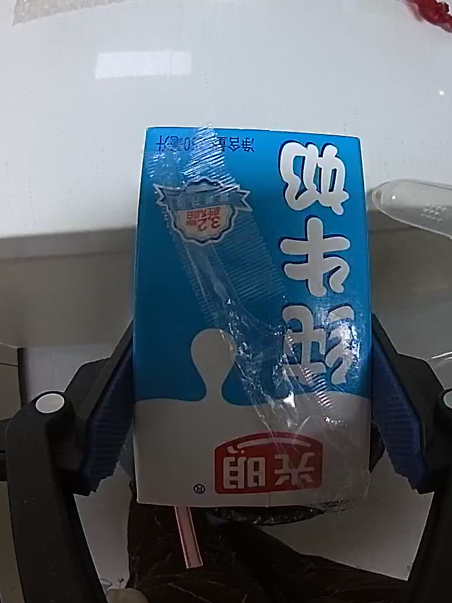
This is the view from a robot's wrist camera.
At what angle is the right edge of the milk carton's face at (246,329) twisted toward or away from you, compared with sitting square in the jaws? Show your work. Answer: Normal (right, down, forward): x=0.01, y=-0.05, z=-1.00
Line between the fingertips: x=1.00, y=0.01, z=-0.05
Result: Away from me by 4°.
